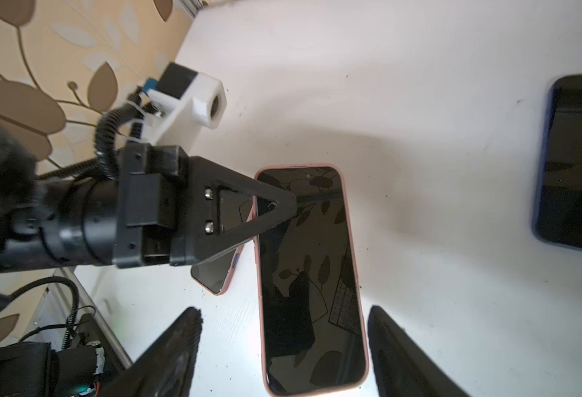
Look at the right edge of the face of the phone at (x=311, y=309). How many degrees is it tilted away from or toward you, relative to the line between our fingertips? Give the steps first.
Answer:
Normal (right, down, forward): (0.06, -0.24, -0.97)
Line between the fingertips: (1.00, 0.00, 0.05)
Result: 1° away
